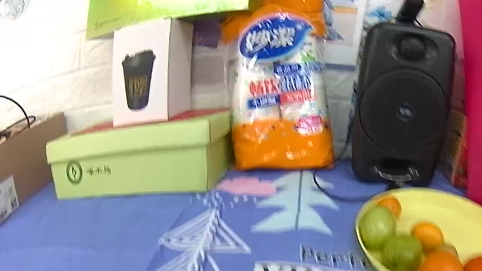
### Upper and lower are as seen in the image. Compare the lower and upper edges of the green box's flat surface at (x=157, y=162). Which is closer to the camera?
The upper edge

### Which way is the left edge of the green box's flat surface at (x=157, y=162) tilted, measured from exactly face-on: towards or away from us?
Away from us

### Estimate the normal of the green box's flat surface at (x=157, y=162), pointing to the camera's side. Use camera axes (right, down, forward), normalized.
x=-0.21, y=0.19, z=-0.96

